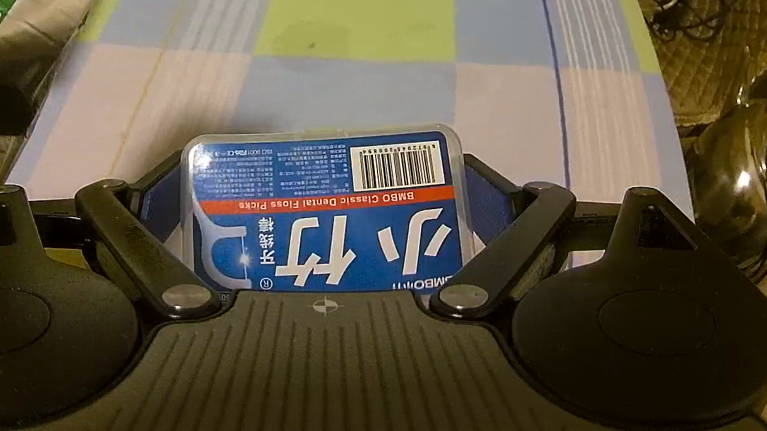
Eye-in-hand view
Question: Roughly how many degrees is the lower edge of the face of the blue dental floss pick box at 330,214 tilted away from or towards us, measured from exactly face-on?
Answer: towards us by 9 deg

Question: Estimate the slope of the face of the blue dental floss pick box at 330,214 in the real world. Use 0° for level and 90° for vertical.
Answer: 11 deg

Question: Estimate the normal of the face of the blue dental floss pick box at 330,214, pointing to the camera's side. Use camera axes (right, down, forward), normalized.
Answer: x=0.11, y=-0.15, z=-0.98

